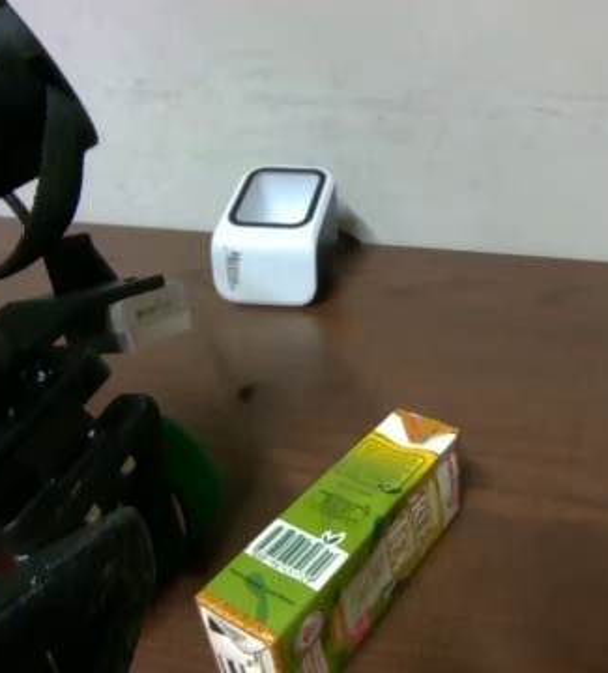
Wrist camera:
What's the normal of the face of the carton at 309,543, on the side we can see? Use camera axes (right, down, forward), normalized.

[-0.06, -0.86, -0.51]

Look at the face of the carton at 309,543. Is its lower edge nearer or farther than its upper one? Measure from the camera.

Nearer.

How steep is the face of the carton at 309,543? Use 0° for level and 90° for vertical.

3 degrees.

